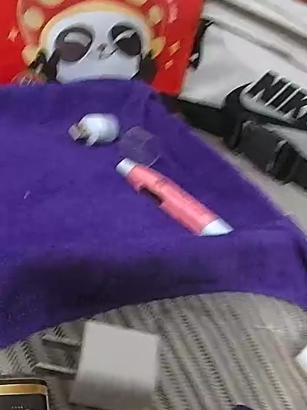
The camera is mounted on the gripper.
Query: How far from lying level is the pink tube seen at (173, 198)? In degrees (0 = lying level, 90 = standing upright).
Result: 0 degrees
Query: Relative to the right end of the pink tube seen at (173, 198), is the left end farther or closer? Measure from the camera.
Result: farther
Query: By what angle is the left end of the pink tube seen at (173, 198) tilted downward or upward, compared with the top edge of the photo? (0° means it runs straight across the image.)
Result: 36 degrees up
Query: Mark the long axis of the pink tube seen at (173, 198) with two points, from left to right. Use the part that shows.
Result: (119, 161) and (225, 240)
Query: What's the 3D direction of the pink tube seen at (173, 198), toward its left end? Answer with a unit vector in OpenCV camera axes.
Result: [-0.73, -0.54, 0.42]
